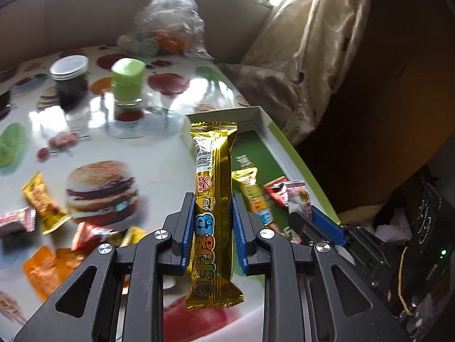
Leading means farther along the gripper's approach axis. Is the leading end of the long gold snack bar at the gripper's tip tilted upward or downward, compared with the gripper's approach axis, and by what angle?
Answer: 49° upward
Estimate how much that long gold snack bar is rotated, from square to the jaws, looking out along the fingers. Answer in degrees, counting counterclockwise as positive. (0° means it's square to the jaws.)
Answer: -1
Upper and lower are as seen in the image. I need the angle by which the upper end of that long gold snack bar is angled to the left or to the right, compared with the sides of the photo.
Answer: 0°
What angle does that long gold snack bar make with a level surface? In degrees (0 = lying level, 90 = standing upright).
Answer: 12°
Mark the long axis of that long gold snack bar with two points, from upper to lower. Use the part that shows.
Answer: (213, 122) and (212, 310)
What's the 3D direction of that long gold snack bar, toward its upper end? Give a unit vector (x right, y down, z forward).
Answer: [-0.03, -0.94, 0.34]
